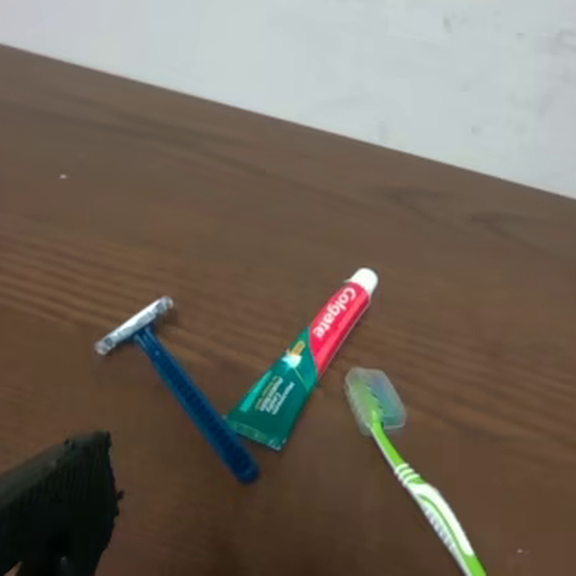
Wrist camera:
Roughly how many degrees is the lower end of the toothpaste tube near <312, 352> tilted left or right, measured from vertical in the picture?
Left by 37°
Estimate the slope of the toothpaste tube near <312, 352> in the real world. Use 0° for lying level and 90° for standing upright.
7°
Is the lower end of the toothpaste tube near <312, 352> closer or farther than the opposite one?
Closer
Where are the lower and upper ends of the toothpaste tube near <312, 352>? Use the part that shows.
<247, 439> and <372, 271>
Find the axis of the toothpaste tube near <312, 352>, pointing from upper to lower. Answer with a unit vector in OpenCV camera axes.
[-0.51, 0.57, -0.64]
